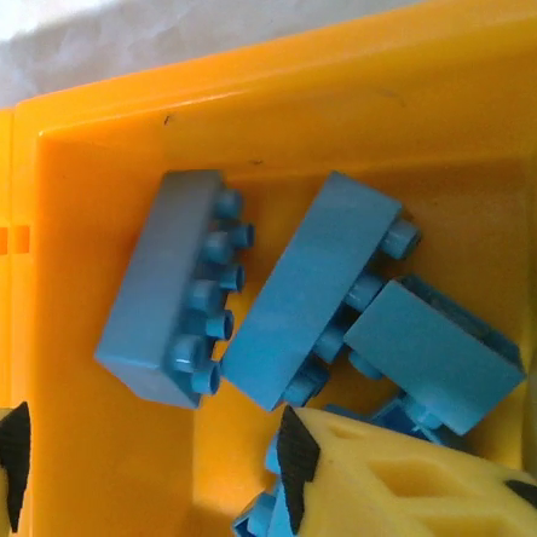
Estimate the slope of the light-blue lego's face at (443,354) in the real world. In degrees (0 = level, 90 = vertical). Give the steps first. Normal (right, down, forward): (-0.34, 0.02, -0.94)
Up: (-0.34, 0.00, -0.94)
Result: 1 deg
